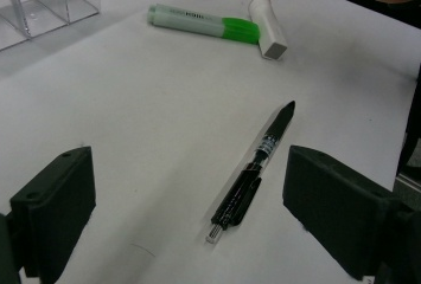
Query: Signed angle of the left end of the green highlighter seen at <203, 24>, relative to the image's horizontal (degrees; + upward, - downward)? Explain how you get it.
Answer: Ends: left <148, 15>; right <260, 33>
Result: 9
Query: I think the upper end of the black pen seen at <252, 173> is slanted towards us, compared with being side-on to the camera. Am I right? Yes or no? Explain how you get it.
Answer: Ends: upper <293, 101>; lower <212, 243>
Axis, lower to upper (right, down, forward): [0.47, -0.63, 0.61]
Result: No.
